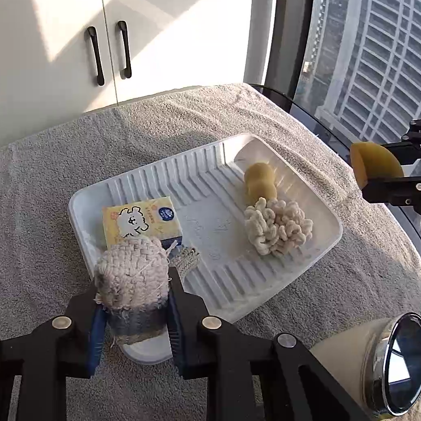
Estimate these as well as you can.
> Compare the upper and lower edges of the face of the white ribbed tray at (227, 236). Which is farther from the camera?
upper
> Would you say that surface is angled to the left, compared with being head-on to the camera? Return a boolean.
false
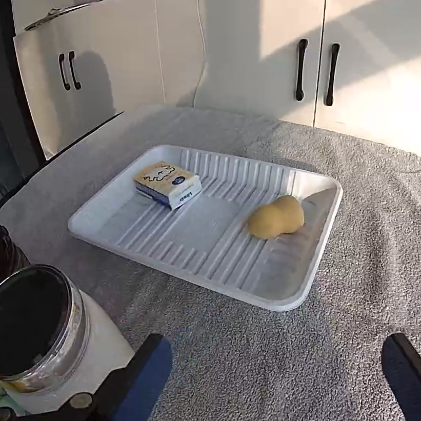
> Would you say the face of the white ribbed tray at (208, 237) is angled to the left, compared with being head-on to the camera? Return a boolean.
true
